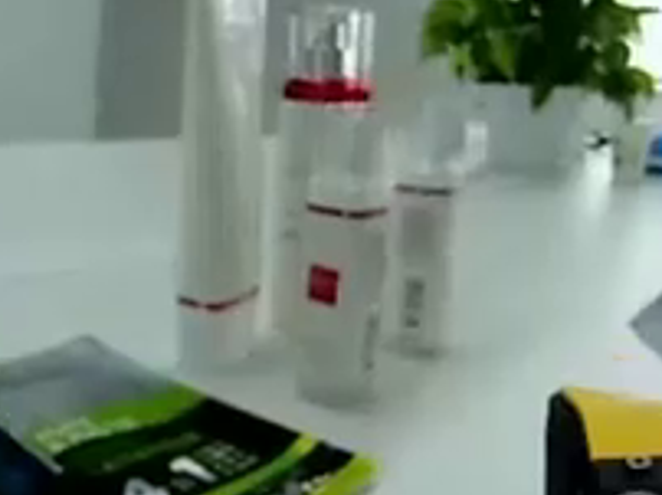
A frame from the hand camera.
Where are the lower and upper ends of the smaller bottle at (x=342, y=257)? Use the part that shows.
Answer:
(x=329, y=404) and (x=353, y=109)
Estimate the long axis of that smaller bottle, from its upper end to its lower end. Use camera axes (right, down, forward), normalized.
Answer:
x=-0.07, y=0.97, z=0.21
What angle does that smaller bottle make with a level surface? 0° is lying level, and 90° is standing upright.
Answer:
88°.
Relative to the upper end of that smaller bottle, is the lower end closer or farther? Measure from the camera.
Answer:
Farther.
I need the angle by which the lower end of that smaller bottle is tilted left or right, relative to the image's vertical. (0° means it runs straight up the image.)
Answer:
5° left.
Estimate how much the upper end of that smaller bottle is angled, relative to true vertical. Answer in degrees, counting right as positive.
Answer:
0
